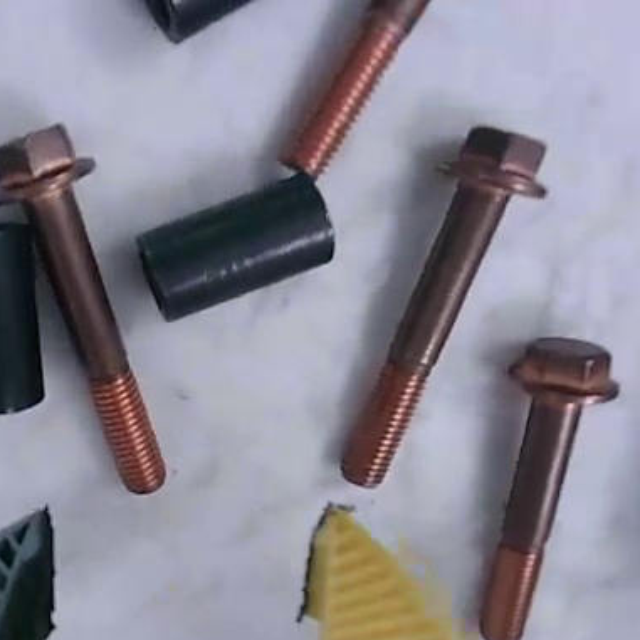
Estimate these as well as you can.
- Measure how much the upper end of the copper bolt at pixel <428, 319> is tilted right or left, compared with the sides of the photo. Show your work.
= Ends: upper <509, 132>; lower <356, 484>
Result: right by 24°
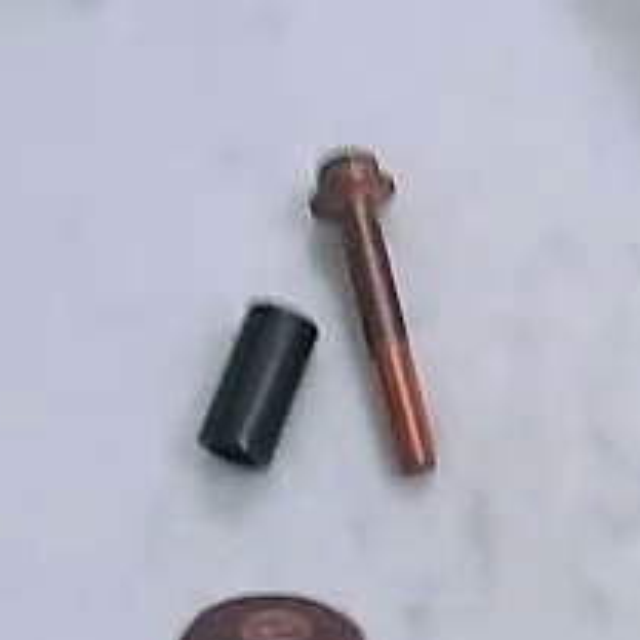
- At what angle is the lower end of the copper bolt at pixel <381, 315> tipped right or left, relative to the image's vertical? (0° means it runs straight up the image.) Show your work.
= Ends: lower <420, 472>; upper <339, 151>
Result: right by 14°
